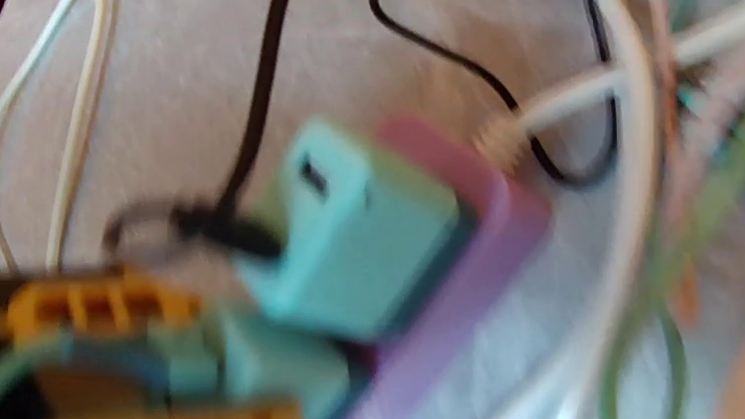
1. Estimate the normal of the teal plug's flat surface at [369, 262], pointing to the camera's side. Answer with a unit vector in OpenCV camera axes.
[0.49, 0.52, -0.70]
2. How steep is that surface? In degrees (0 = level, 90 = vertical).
79°.
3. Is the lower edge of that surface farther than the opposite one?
Yep.
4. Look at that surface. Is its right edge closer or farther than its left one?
Farther.
